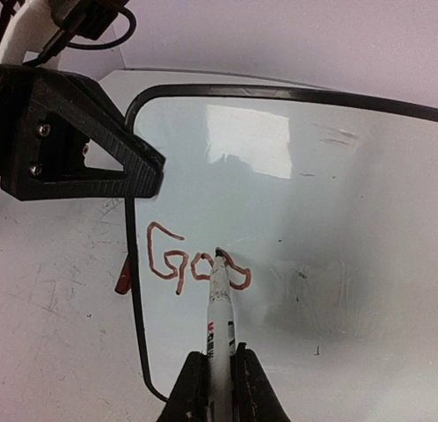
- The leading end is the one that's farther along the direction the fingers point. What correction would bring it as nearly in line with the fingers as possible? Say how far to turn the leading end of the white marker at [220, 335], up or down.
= turn it up by 2°
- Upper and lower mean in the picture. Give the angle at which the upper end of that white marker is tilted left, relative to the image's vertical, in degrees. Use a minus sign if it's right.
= 1
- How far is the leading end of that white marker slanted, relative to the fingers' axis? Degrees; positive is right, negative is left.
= -1
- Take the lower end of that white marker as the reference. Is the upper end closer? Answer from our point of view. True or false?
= false
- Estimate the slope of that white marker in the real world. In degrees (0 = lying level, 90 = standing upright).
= 25°
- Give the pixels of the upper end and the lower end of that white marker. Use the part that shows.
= [218, 249] and [221, 421]
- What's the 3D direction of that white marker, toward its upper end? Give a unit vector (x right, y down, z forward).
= [-0.01, -0.40, 0.92]
